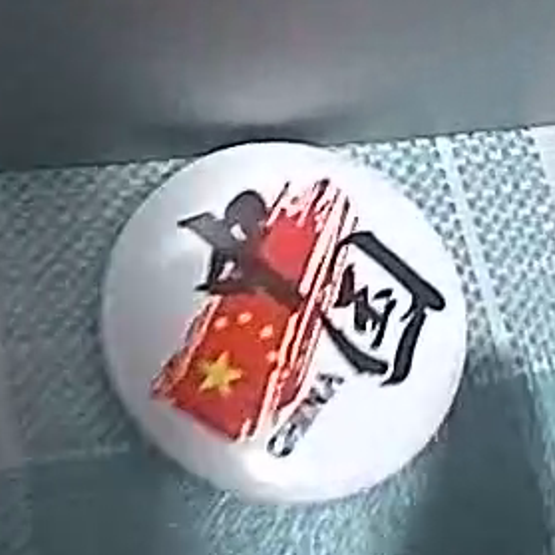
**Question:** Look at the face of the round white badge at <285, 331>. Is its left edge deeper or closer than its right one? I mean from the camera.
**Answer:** Closer.

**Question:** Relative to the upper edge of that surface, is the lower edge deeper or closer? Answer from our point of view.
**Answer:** Closer.

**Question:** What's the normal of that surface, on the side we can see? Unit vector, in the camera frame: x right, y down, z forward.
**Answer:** x=0.22, y=-0.27, z=-0.94

